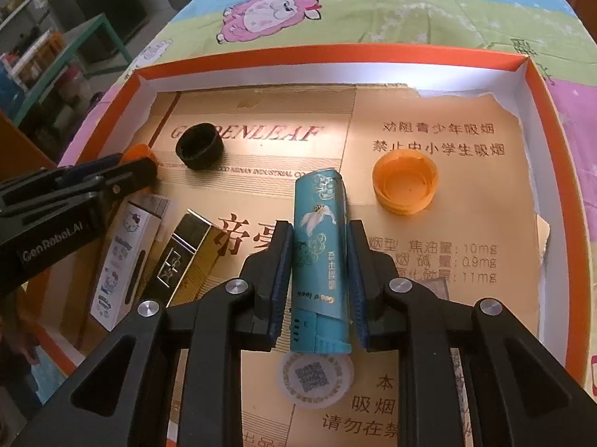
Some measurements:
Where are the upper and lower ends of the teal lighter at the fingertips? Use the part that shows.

<322, 168> and <317, 353>

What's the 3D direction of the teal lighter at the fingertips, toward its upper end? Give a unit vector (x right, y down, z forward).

(0.06, -0.91, 0.40)

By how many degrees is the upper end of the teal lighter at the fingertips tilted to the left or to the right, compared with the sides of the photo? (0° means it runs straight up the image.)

Right by 1 degree.

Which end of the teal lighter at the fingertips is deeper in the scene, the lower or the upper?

Upper.

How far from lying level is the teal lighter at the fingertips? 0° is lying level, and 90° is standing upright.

1 degree.

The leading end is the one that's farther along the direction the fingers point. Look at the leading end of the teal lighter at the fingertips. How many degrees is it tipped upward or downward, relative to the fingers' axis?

Up by 38 degrees.

